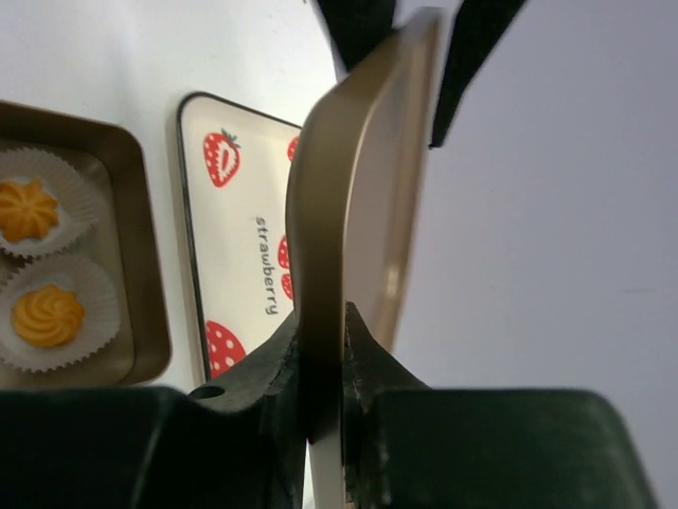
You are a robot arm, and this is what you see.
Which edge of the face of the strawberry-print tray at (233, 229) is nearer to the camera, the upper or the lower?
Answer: lower
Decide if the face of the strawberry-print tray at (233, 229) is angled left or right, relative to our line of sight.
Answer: right
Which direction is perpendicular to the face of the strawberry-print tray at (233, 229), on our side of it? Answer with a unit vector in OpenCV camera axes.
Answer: [0.80, -0.19, -0.58]
